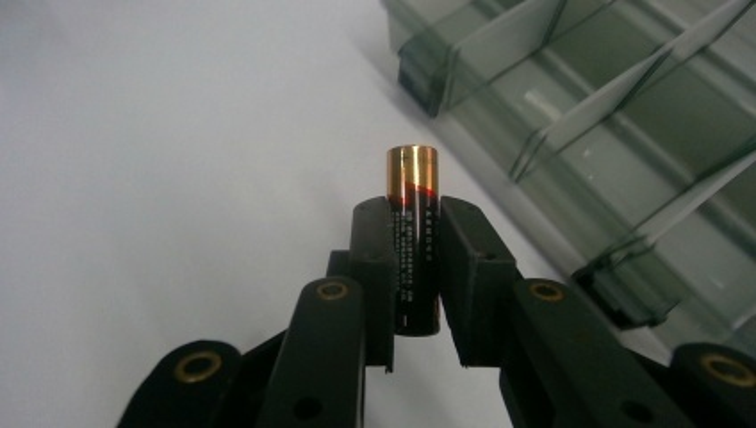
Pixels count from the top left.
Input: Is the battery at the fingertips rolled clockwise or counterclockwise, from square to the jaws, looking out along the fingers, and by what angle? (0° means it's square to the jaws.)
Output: counterclockwise by 3 deg
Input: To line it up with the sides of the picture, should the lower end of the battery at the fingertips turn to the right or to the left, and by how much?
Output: turn it to the left by 3 deg
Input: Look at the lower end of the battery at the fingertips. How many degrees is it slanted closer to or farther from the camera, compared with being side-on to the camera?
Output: closer to the camera by 2 deg
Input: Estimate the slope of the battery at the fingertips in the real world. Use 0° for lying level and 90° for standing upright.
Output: 13 deg
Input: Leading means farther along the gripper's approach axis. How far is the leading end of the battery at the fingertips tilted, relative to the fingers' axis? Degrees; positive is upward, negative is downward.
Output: 66
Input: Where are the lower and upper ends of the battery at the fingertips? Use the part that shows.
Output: x=420, y=336 and x=411, y=145
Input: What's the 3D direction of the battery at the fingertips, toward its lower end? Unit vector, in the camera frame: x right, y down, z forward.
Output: [0.04, 0.99, -0.11]
